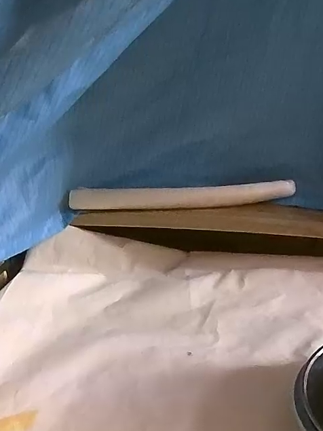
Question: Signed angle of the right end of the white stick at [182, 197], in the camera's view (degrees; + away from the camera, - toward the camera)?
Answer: 5

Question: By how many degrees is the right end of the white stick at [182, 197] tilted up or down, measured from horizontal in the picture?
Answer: 3° up

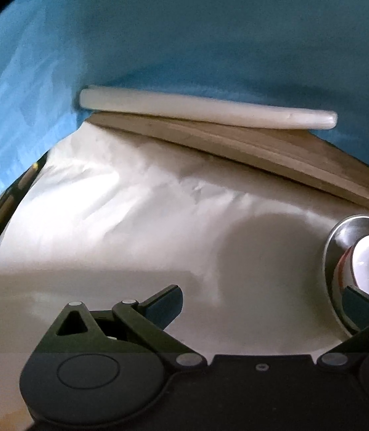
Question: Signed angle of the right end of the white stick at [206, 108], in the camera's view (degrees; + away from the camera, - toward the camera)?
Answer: 0

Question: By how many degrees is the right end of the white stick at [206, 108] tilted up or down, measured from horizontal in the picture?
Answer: 6° down

